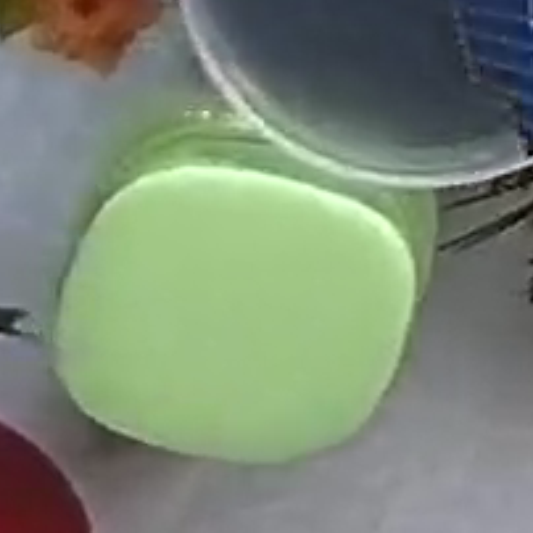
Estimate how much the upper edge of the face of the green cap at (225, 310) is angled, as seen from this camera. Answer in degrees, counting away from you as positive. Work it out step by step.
Normal (right, down, forward): [-0.05, 0.33, -0.94]
Result: -21
